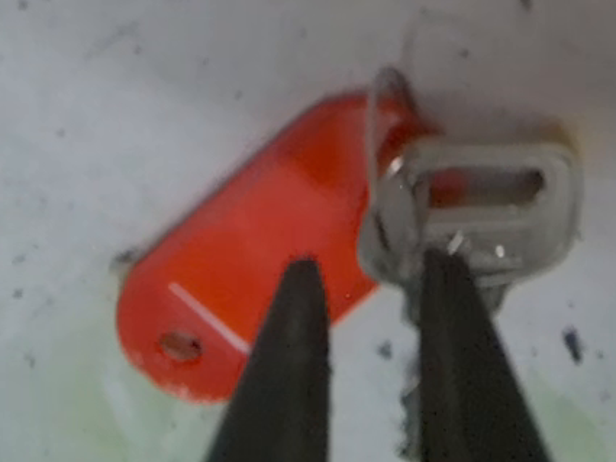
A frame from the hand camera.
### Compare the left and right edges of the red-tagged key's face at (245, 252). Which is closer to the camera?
Right

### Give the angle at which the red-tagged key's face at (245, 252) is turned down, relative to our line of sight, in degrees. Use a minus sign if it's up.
42

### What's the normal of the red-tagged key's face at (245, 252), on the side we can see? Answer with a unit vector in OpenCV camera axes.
x=-0.16, y=0.64, z=-0.75

